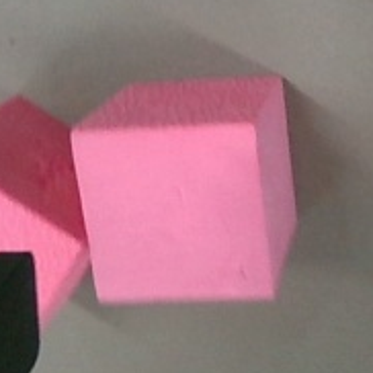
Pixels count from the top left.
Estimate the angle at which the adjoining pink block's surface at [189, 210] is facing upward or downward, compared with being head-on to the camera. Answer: 25 degrees down
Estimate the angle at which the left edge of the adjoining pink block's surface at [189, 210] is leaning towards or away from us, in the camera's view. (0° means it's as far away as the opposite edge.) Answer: 16 degrees away
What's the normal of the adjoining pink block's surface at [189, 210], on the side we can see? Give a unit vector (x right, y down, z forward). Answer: (-0.26, 0.38, -0.89)
